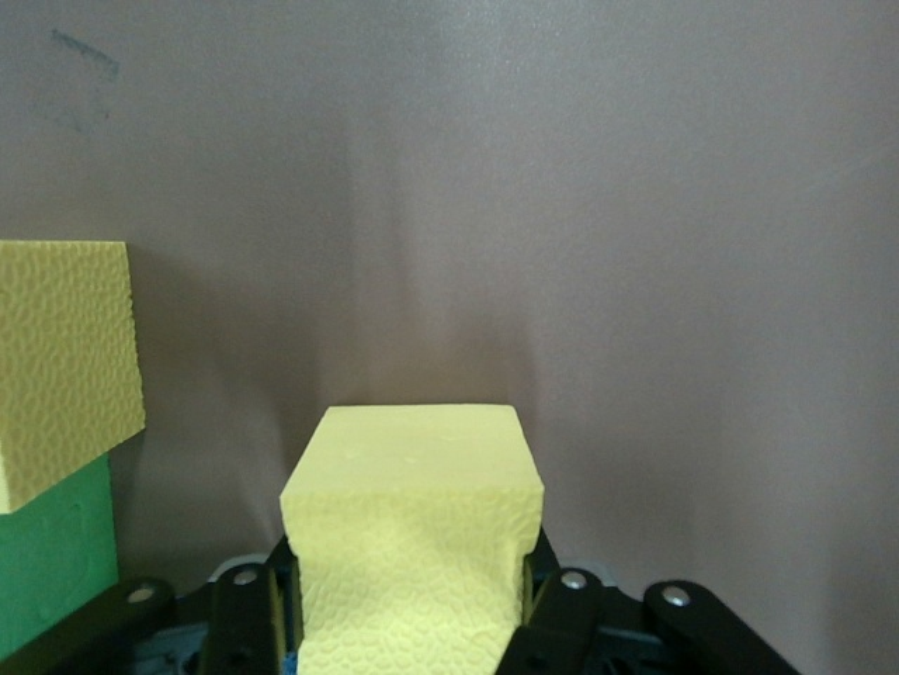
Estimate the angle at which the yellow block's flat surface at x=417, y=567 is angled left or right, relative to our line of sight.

0°

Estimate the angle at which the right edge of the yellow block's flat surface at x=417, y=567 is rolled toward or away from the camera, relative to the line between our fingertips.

3° away from the camera

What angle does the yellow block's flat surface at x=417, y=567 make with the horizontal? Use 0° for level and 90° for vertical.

3°

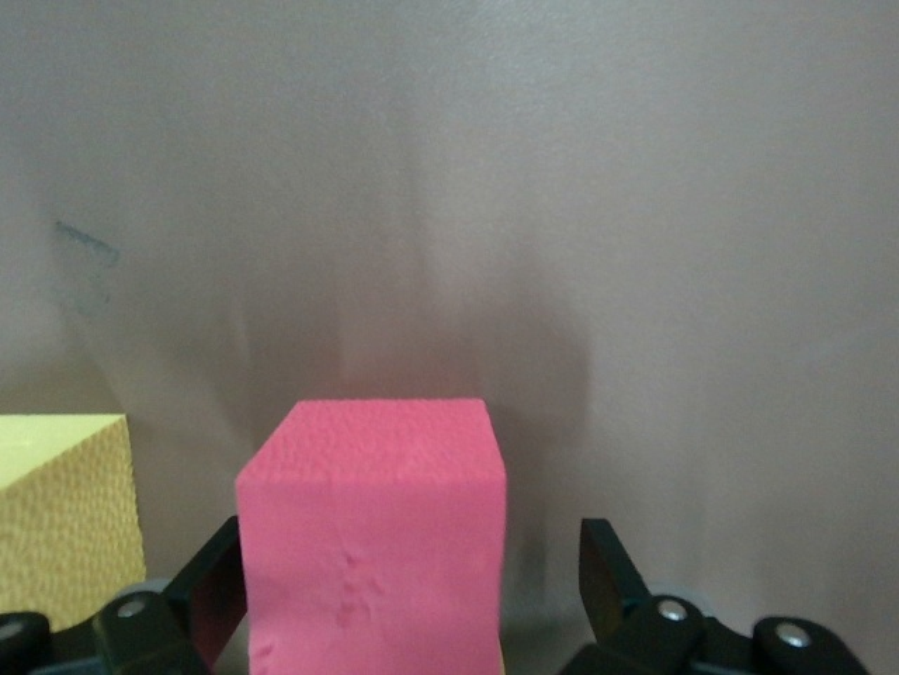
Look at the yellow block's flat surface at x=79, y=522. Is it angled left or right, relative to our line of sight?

Right

